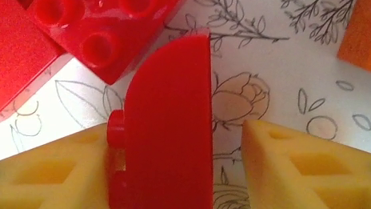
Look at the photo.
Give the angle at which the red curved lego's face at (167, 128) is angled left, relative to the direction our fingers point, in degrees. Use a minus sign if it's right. 8
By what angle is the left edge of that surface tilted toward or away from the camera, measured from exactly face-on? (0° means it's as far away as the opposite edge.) 9 degrees away
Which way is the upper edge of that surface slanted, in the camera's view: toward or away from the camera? toward
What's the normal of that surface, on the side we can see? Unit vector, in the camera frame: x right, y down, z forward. (-0.10, 0.23, -0.97)
